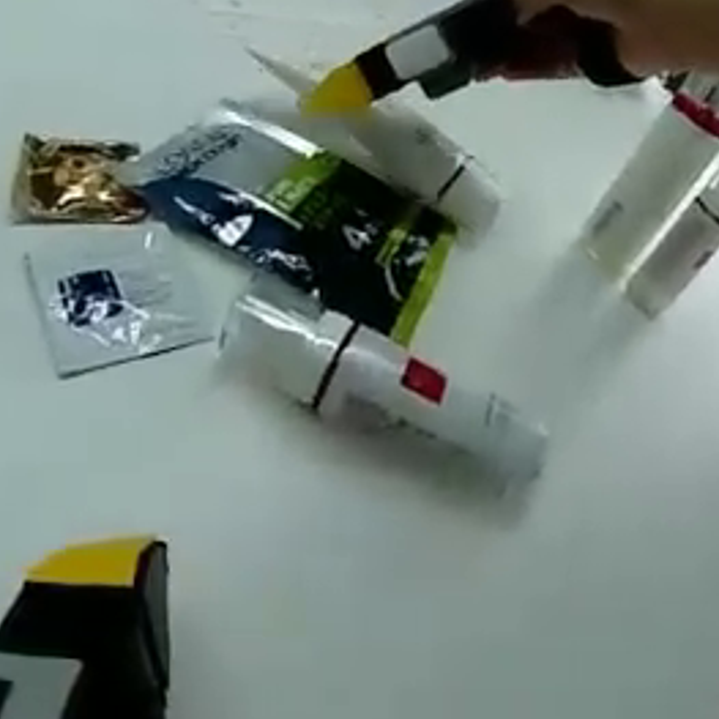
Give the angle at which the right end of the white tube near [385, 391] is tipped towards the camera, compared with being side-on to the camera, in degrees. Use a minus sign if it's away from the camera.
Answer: 0
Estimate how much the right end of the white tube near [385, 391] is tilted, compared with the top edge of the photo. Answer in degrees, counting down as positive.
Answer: 24
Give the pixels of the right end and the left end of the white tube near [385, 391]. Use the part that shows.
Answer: [545, 457] and [229, 316]
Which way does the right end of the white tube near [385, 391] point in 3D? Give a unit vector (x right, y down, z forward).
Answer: x=0.91, y=0.41, z=-0.07
